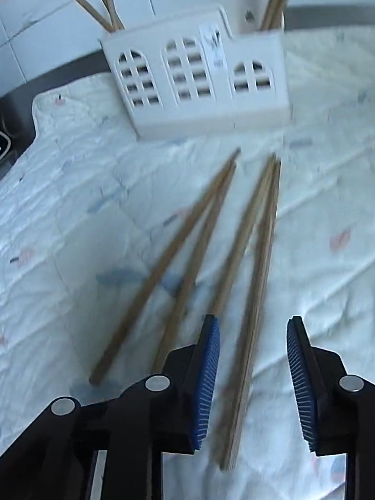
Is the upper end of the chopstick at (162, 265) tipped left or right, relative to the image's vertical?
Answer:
Right
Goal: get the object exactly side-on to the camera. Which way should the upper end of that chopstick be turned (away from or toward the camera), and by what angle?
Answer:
Turn it toward the camera by 27 degrees
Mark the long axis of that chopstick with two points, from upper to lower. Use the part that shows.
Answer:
(240, 150) and (92, 384)
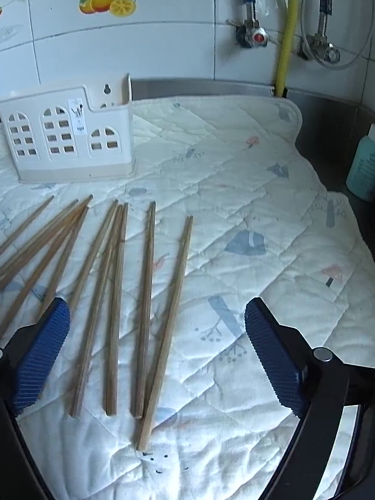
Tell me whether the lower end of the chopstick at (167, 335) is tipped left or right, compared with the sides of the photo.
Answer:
Left
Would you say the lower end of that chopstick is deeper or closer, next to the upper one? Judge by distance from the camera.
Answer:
Closer
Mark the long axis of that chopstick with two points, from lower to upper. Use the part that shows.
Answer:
(140, 451) and (190, 215)
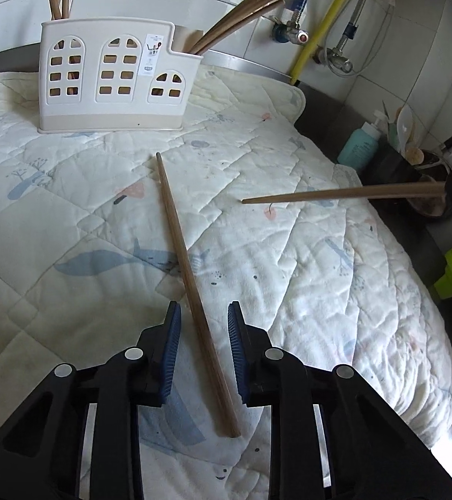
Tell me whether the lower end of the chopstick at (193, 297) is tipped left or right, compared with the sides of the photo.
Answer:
Right
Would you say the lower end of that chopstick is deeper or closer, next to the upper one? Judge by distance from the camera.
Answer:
Closer
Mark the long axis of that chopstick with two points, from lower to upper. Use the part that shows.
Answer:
(236, 437) and (156, 152)
